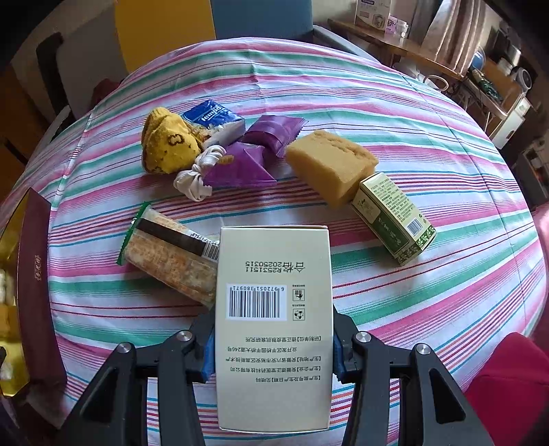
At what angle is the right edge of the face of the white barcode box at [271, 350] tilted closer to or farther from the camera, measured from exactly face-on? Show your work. Normal (right, down, forward): (0.01, -0.42, -0.91)
Result: 0 deg.
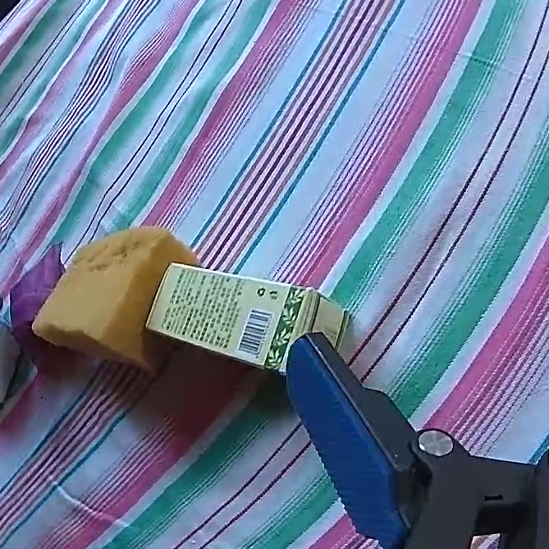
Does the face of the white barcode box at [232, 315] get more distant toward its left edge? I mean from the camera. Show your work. Normal (right, down, forward): (-0.50, -0.32, -0.80)
Result: Yes.
